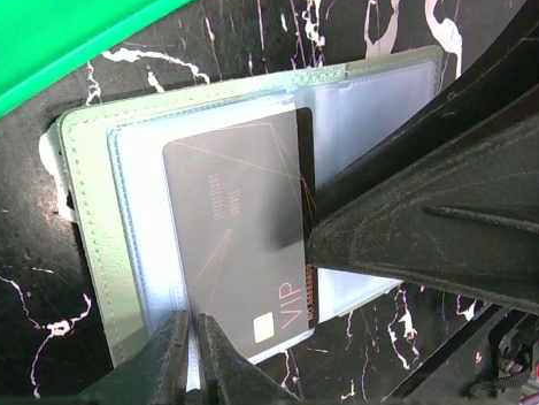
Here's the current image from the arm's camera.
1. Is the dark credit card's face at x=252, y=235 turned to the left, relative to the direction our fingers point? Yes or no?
no
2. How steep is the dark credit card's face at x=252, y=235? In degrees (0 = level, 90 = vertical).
3°
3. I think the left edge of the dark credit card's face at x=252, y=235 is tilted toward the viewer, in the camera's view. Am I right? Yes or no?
yes
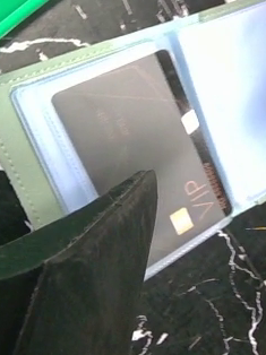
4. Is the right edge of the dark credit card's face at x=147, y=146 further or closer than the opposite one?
further
